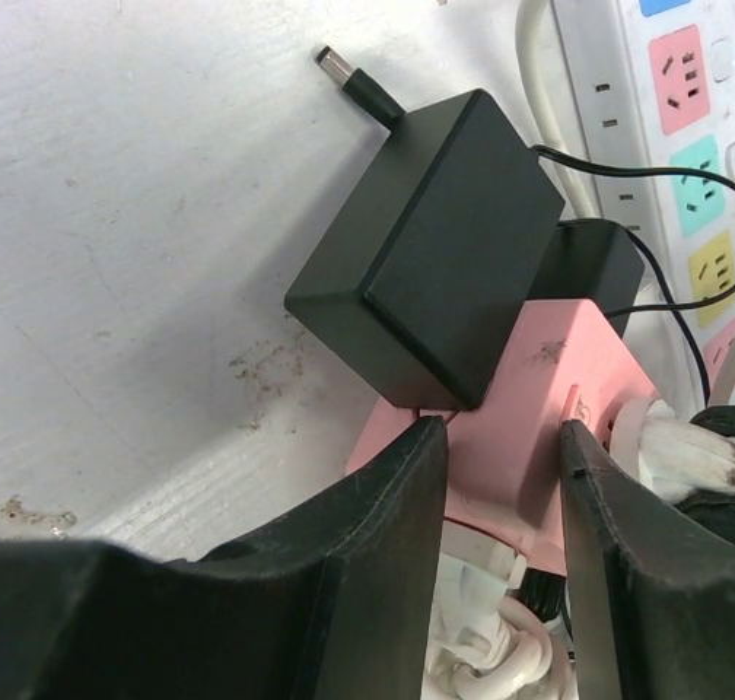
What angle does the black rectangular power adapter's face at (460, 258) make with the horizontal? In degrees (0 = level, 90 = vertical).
12°.
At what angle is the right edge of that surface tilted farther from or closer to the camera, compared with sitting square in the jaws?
Farther from the camera by 47°.
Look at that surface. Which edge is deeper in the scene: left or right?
The right edge.
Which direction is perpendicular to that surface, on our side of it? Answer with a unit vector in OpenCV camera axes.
x=0.54, y=-0.05, z=-0.84
